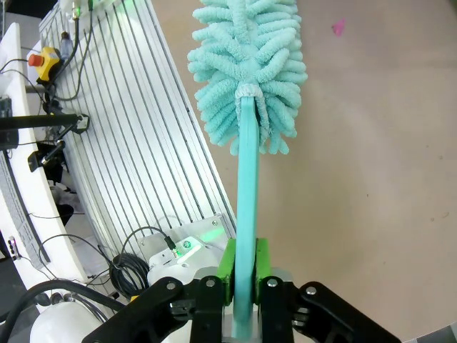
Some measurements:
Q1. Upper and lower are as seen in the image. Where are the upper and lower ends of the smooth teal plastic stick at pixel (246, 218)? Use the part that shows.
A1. (249, 97) and (241, 339)

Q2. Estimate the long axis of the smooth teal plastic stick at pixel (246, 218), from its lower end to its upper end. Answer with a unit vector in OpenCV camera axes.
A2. (0.04, -0.99, 0.16)

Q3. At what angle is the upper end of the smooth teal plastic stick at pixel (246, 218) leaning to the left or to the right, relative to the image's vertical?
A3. 2 degrees to the right

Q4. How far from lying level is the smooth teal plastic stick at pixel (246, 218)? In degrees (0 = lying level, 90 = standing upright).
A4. 20 degrees

